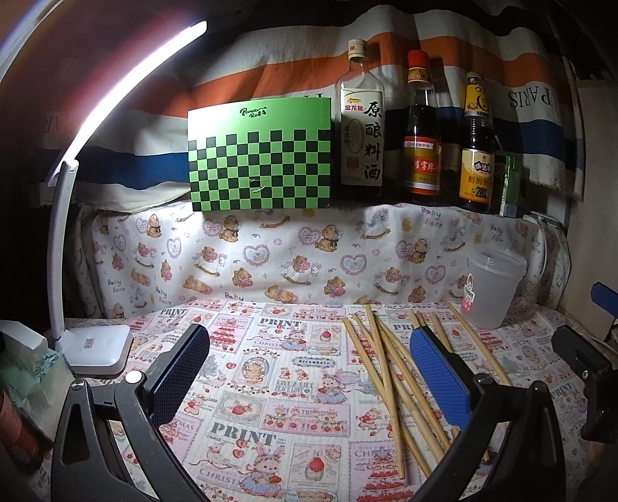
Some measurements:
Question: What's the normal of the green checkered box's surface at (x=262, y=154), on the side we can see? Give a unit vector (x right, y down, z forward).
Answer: (-0.02, 0.39, -0.92)

